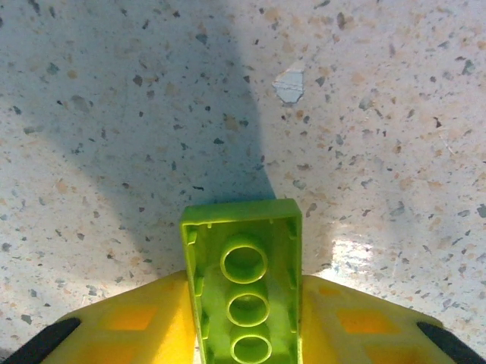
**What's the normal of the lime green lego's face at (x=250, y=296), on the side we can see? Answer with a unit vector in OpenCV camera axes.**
(-0.01, 0.30, -0.95)

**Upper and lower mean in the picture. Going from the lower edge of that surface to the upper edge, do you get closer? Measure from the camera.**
Yep.

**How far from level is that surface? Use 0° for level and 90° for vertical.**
3 deg.

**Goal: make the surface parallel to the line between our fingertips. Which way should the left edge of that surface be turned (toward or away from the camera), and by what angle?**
Turn it 1 deg away from the camera.

